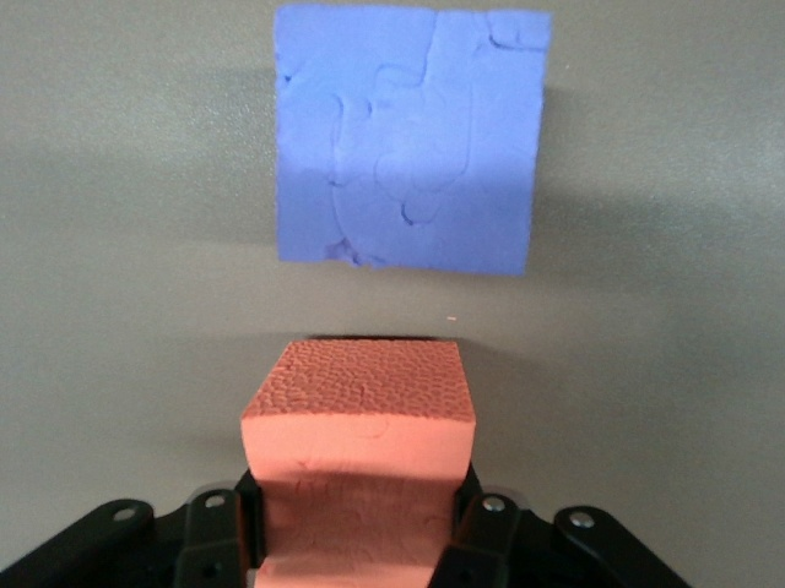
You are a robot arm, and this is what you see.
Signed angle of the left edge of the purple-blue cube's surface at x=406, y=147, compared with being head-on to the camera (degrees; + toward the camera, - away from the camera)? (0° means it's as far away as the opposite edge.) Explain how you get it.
Normal (right, down, forward): [-0.05, 0.24, -0.97]
Result: -1

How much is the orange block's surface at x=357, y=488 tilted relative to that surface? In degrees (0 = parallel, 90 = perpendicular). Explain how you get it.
Normal (right, down, forward): [0.00, 0.25, -0.97]
Other normal: [-0.05, 0.24, -0.97]
Result: 3°

